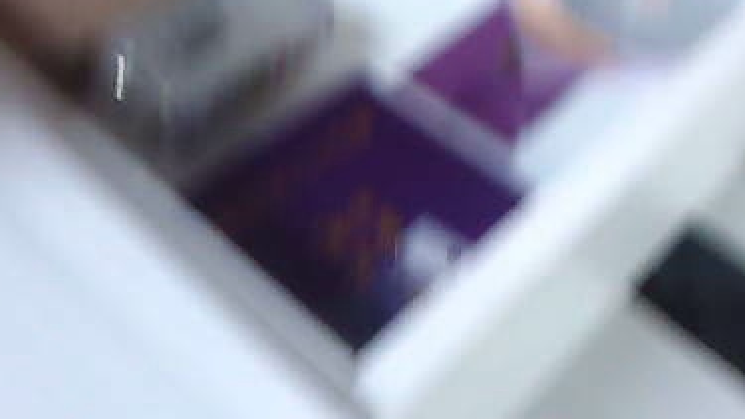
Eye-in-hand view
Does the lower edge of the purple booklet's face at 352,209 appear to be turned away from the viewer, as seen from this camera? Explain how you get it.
Normal (right, down, forward): [0.02, -0.64, -0.77]
Result: no
